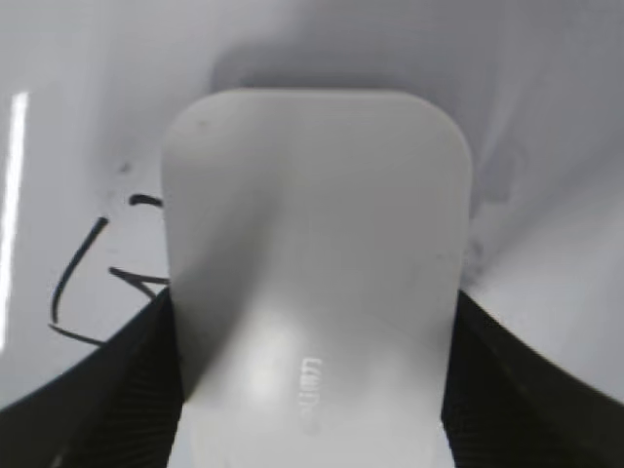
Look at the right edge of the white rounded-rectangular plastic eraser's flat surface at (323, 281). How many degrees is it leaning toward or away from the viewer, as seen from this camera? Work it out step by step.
Normal (right, down, forward): (-0.06, 0.29, -0.96)
Result: 3° toward.

